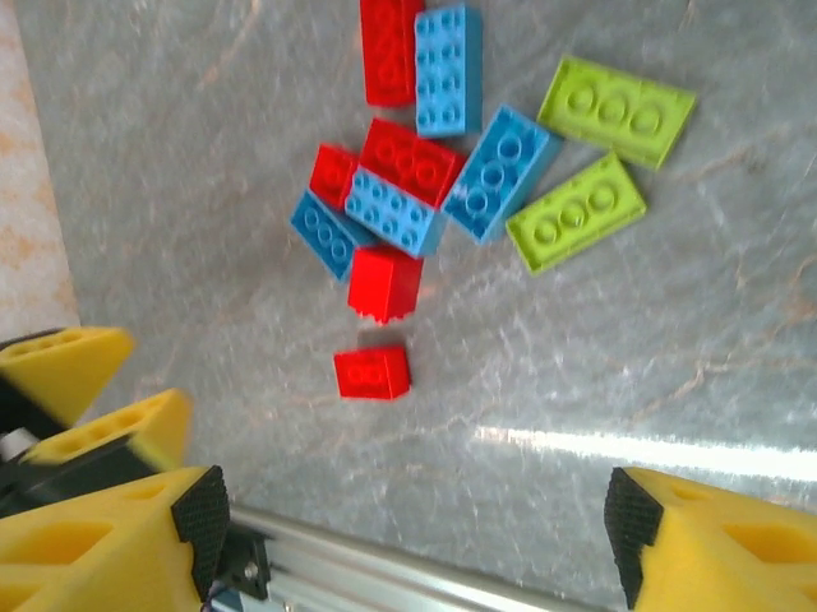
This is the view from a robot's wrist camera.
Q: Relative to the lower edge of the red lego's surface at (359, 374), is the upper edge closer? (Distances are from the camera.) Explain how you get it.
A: Normal (right, down, forward): x=-0.53, y=0.19, z=-0.83
Result: yes
